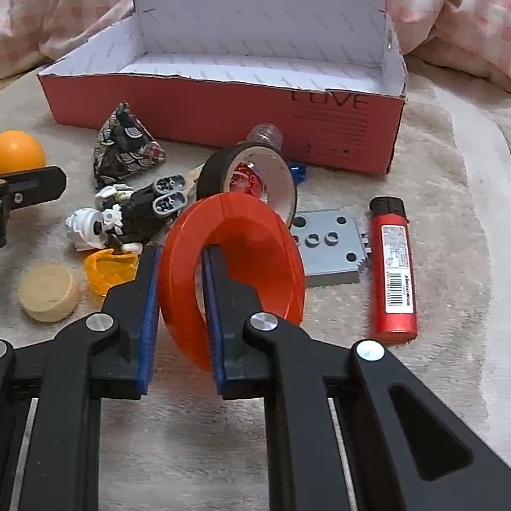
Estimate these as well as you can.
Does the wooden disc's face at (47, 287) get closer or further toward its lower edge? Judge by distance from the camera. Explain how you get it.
Normal (right, down, forward): x=-0.01, y=-0.59, z=-0.81
Result: closer

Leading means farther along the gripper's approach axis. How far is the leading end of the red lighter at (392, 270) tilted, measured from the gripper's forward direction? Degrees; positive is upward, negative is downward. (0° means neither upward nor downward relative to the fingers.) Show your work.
Ends: upper (385, 195); lower (394, 345)
Axis, lower to upper (right, down, forward): x=0.18, y=-0.79, z=0.59
Fingers: x=-0.19, y=-0.49, z=0.85
Result: 26

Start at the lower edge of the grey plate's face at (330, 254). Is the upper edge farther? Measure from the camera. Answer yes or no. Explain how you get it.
Normal (right, down, forward): x=0.02, y=-0.59, z=-0.81
Result: yes

